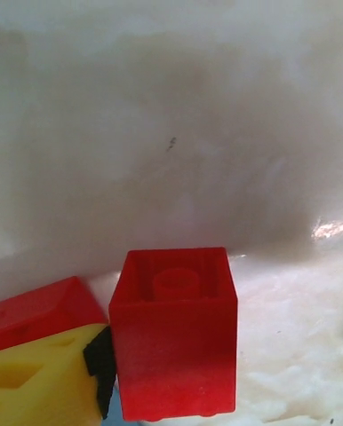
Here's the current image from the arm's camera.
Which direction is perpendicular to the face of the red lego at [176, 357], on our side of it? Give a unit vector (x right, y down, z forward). x=-0.04, y=0.30, z=-0.95
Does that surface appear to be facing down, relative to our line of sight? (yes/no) yes
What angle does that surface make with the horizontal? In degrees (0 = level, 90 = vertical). 1 degree
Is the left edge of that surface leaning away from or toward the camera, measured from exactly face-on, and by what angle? 1 degree away from the camera
